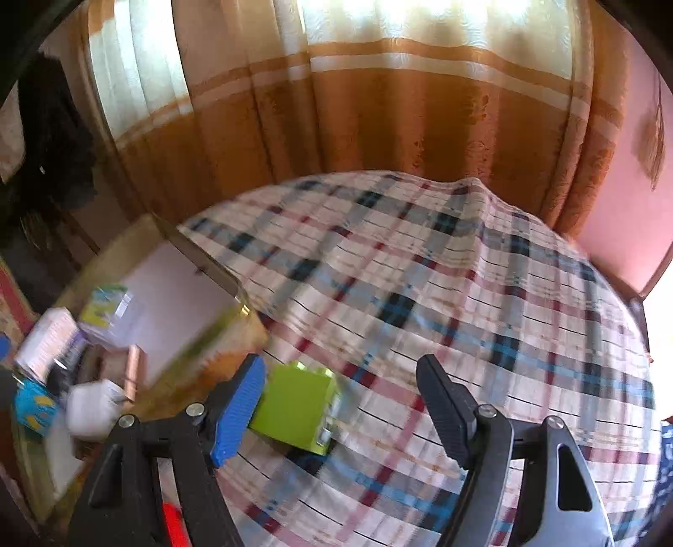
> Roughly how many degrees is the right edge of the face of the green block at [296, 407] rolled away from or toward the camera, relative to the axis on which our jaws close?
toward by 6 degrees
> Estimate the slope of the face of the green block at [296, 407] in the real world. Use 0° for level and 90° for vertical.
2 degrees
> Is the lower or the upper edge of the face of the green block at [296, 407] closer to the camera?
lower
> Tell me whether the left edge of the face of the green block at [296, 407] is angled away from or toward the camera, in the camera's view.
away
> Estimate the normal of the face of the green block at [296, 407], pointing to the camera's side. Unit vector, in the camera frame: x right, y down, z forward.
x=-0.11, y=-0.68, z=-0.72
